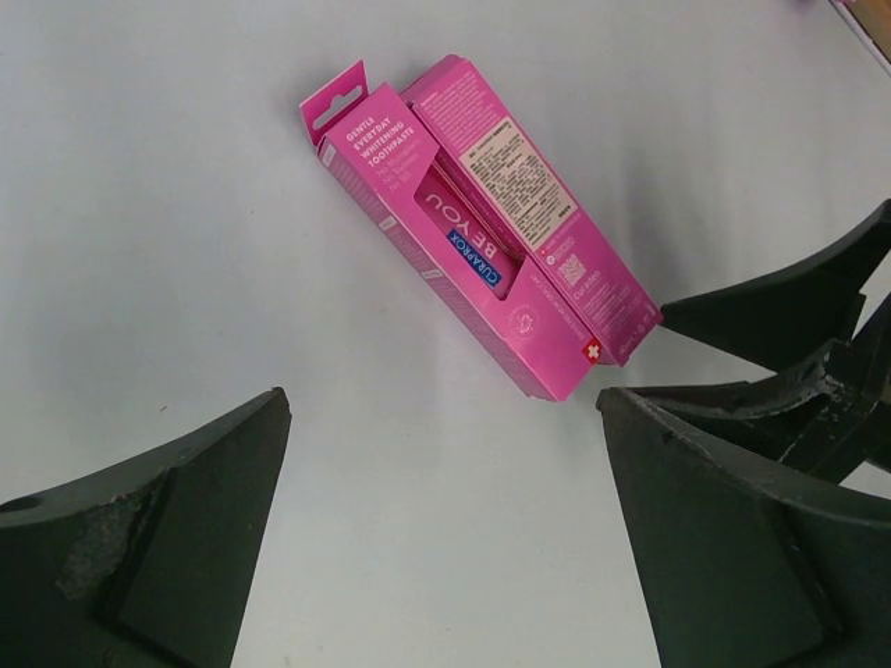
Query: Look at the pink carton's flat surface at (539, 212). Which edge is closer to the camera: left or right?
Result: left
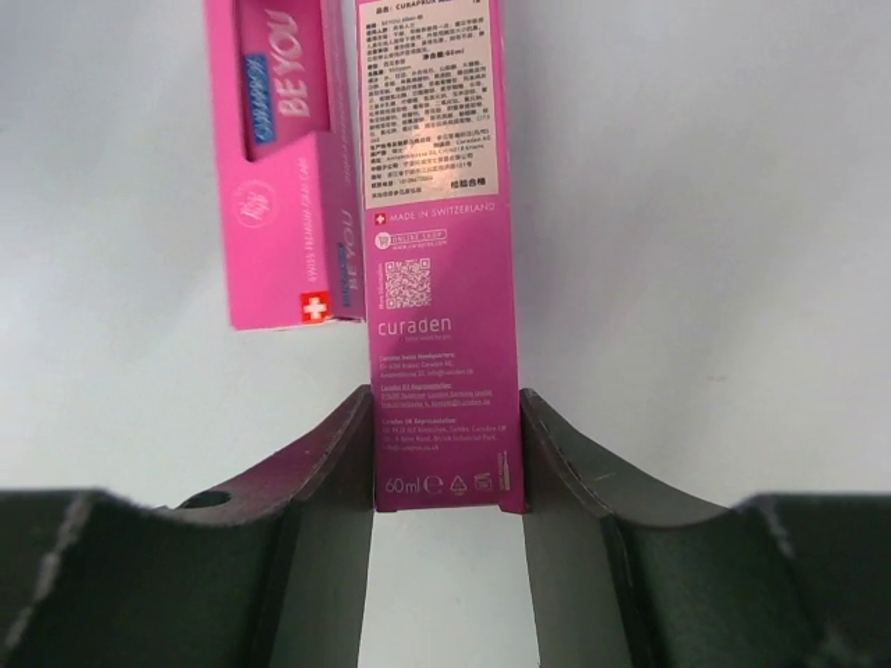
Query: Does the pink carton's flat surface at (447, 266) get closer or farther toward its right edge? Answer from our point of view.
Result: closer
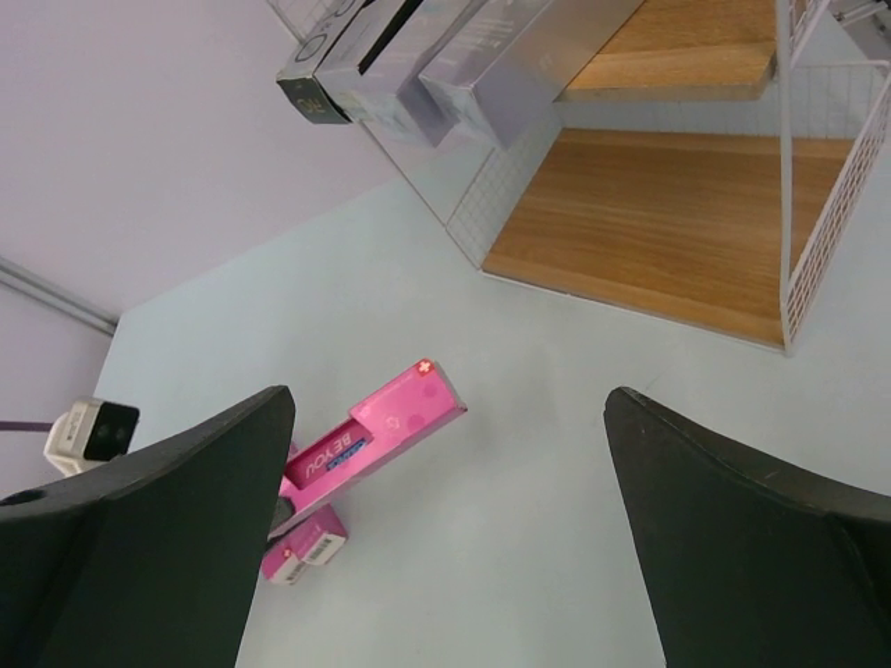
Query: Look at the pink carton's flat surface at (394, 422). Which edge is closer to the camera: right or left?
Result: right
